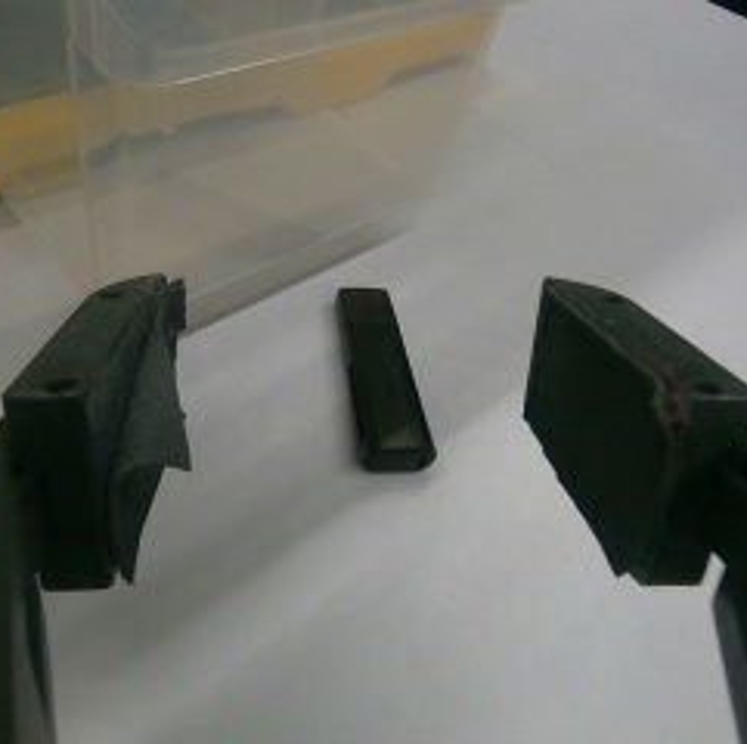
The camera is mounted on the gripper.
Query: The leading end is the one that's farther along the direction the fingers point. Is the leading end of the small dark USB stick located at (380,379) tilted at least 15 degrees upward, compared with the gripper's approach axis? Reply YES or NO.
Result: YES
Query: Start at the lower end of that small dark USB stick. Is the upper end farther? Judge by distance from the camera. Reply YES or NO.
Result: YES
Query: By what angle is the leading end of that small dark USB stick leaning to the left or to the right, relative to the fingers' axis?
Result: 7 degrees left
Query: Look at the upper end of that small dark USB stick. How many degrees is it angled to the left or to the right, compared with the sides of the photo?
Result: 12 degrees left
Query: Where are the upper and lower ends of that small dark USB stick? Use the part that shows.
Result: (360,285) and (401,473)
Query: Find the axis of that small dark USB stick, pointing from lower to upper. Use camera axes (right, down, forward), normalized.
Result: (-0.16, -0.76, 0.63)
